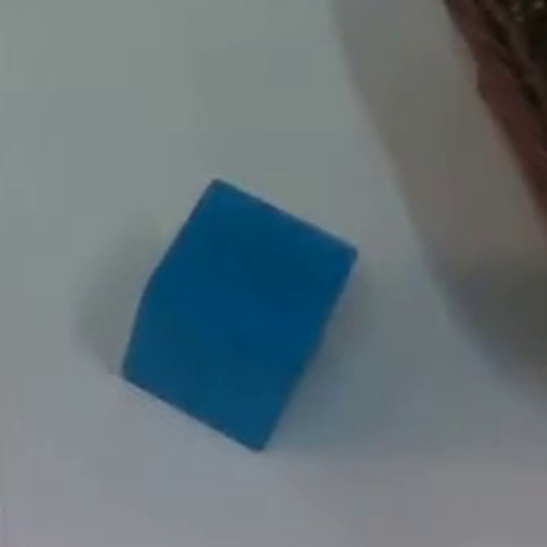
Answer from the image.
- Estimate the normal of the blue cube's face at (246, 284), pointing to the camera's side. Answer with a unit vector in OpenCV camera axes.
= [0.19, -0.54, -0.82]
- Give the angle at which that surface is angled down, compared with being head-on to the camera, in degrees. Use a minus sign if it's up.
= -33
